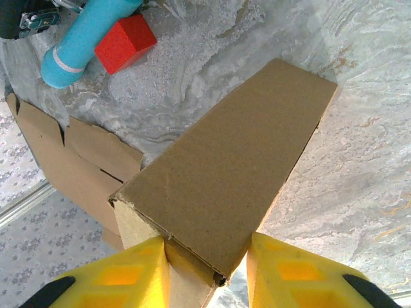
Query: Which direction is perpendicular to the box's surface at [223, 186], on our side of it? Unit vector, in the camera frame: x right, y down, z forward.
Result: x=0.11, y=-0.65, z=-0.75
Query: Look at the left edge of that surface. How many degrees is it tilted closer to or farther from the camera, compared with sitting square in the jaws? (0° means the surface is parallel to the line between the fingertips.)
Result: 7° closer
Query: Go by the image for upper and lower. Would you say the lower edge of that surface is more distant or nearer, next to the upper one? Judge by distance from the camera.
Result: Nearer
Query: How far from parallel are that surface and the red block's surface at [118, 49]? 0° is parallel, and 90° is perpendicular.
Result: 88°
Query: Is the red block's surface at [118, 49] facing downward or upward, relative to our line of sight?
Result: Down
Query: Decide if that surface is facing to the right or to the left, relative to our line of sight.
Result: Left
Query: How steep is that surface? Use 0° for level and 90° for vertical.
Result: 1°
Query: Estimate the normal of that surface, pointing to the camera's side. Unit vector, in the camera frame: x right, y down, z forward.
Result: x=-0.53, y=0.58, z=-0.62
